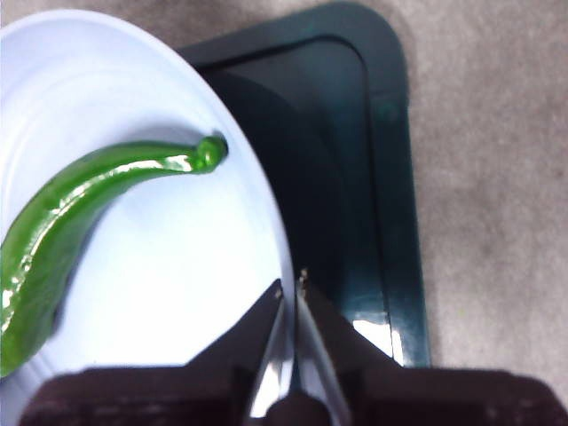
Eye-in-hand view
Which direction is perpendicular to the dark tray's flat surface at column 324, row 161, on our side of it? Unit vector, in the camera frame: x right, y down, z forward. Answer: (-0.41, 0.08, -0.91)
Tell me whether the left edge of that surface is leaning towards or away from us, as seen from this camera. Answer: Away
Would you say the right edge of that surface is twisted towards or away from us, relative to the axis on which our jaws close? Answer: Towards
